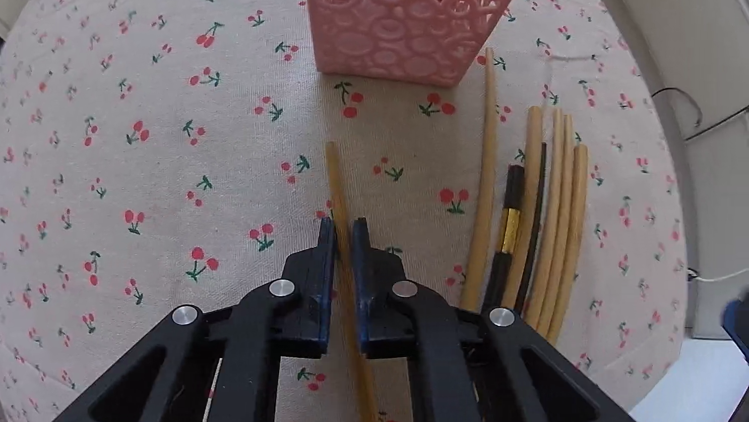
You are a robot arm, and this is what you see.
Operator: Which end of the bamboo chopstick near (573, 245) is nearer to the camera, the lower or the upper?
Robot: The lower end
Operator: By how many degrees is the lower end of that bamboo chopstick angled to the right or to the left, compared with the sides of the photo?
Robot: 9 degrees to the left
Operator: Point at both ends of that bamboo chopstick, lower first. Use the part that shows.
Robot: (549, 344) and (581, 144)
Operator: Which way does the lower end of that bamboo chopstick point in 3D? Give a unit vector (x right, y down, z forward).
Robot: [-0.26, 0.96, -0.13]
